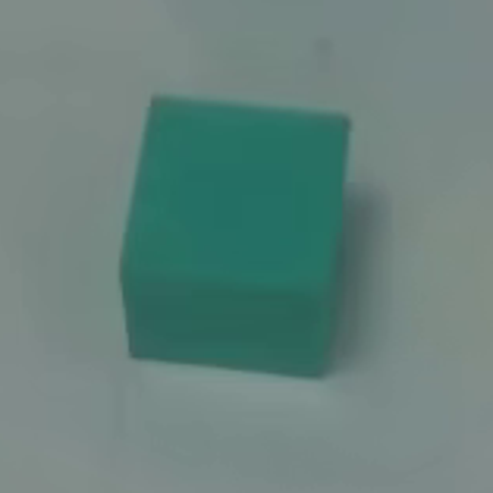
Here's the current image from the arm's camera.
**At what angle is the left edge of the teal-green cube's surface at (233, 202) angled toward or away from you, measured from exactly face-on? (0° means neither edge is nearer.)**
away from me by 1°

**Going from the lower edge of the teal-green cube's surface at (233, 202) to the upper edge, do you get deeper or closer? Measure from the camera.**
deeper

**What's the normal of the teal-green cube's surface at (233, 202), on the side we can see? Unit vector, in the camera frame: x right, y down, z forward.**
[-0.01, -0.49, -0.87]

